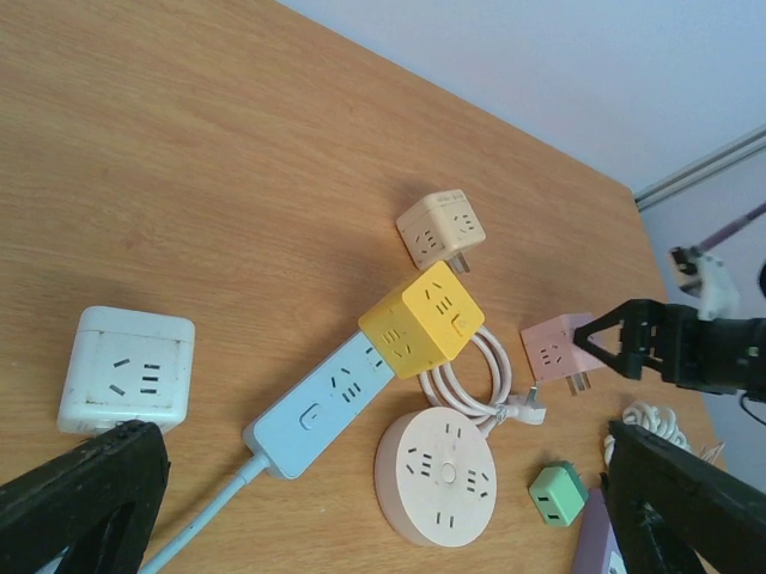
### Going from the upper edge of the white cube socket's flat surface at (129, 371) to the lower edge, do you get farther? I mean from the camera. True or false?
False.

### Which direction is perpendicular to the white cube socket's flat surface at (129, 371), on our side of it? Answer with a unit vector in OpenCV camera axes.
[0.54, -0.38, -0.75]

